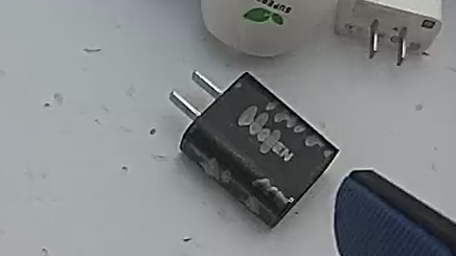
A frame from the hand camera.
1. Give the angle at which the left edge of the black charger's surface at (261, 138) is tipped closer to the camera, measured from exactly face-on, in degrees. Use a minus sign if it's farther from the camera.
13
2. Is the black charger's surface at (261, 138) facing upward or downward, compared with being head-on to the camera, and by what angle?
Upward by 23°
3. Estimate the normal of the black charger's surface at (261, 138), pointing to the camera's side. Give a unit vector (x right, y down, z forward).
[0.17, -0.40, -0.90]
